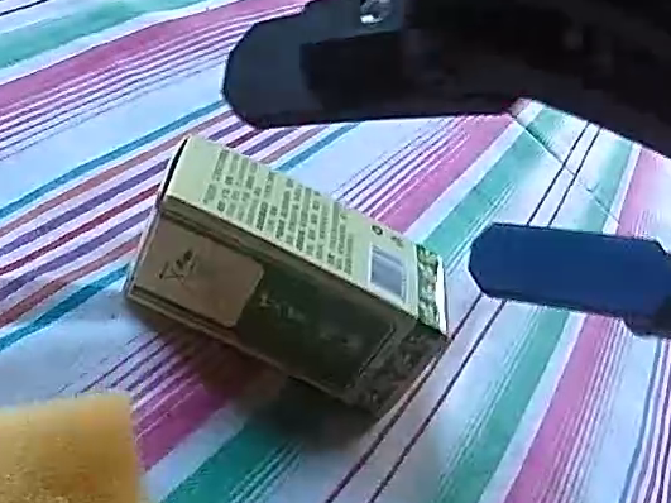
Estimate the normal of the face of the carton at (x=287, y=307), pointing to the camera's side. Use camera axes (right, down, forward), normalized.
(-0.07, 0.58, -0.81)
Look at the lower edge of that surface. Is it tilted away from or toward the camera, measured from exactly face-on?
away
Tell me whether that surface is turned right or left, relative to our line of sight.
left
